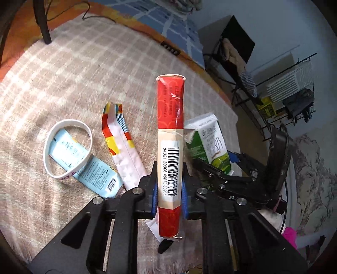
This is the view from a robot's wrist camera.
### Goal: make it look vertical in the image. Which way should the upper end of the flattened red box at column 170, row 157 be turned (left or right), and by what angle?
Turn it 1° left

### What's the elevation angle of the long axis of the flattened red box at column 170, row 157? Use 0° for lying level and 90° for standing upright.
22°

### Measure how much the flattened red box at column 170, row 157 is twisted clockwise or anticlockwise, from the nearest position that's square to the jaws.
0°

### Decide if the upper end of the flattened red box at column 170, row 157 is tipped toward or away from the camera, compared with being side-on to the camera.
Toward

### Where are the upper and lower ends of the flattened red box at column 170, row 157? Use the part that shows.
column 170, row 74 and column 169, row 240

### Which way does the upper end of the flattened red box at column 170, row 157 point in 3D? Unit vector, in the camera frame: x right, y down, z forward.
[0.01, -0.99, -0.11]

